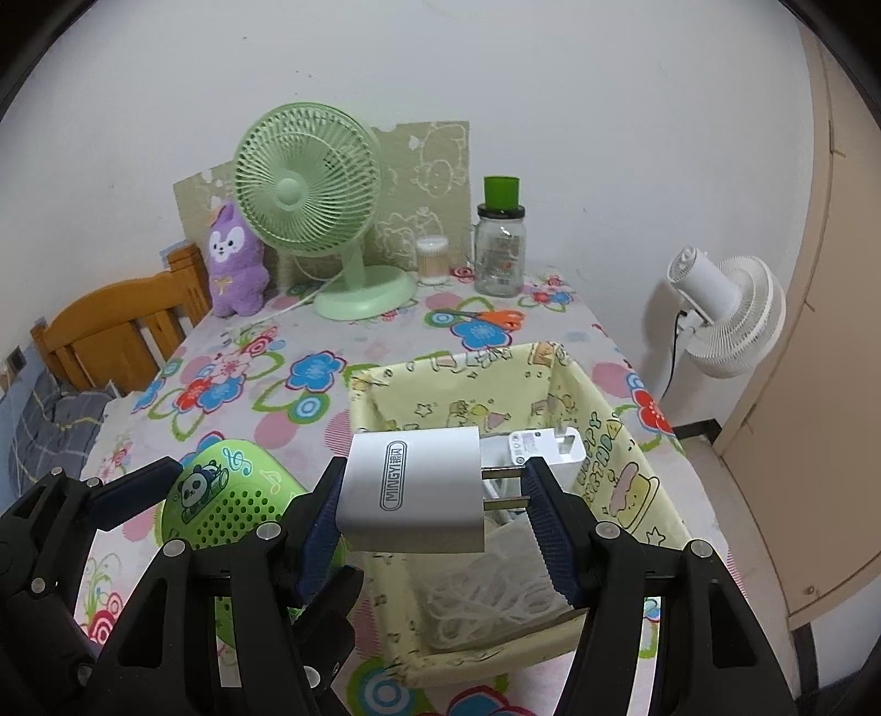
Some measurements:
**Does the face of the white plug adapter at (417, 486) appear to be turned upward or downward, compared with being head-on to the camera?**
Upward

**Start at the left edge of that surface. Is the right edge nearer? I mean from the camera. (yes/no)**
Yes

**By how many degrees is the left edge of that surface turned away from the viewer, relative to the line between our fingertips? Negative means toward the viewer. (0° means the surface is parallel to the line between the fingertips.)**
6

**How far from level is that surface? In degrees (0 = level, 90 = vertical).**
9 degrees

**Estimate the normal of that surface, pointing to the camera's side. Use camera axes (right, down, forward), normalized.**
x=-0.10, y=-0.70, z=-0.71

